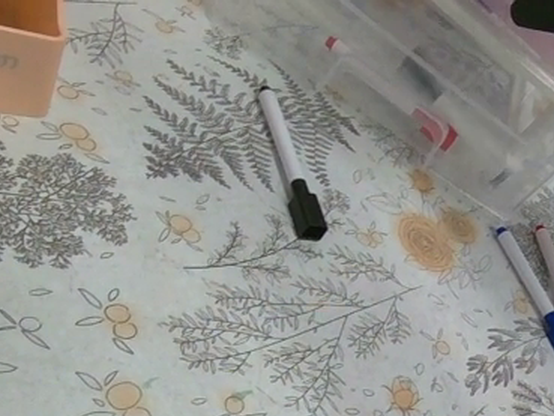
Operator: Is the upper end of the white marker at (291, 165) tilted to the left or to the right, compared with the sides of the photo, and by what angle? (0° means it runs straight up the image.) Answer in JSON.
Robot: {"direction": "left", "degrees": 19}
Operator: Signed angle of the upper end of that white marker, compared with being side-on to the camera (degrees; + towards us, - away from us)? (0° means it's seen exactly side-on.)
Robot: -42
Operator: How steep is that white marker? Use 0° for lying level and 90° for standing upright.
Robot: 1 degree.
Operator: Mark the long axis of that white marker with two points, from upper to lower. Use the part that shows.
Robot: (263, 86) and (316, 239)
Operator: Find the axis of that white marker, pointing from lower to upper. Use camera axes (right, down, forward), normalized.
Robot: [-0.23, -0.75, 0.62]
